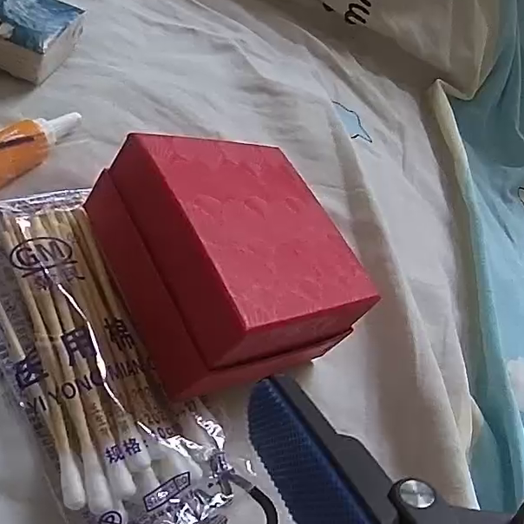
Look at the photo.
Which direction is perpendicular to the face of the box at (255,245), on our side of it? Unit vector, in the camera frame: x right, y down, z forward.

(0.58, -0.60, -0.55)

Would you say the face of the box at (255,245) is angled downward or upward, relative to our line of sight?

Upward

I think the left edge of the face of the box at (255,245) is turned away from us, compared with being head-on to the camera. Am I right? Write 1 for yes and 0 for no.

0

